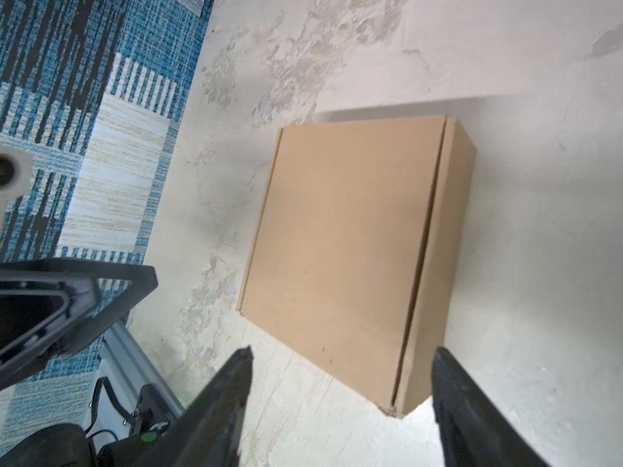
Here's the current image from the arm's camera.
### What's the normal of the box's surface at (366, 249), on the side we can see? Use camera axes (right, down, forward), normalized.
(-0.68, -0.13, -0.72)

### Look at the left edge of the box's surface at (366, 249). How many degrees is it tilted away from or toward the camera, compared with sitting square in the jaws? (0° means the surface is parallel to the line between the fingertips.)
38° away

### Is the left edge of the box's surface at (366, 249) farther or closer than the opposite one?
farther

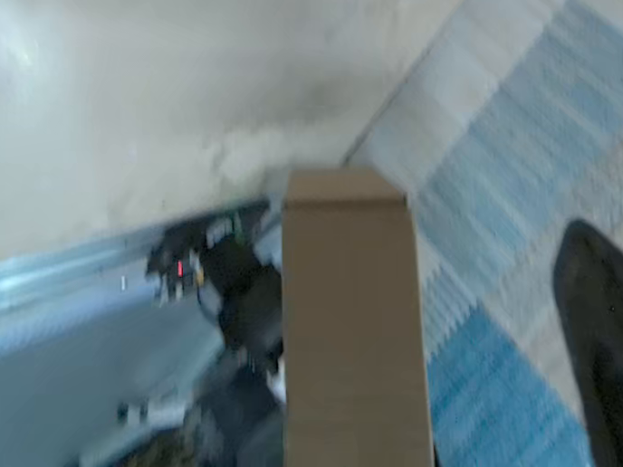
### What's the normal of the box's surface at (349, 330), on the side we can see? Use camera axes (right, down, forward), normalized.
(-0.03, 0.17, -0.99)

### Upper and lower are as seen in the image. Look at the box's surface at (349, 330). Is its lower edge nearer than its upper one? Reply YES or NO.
NO

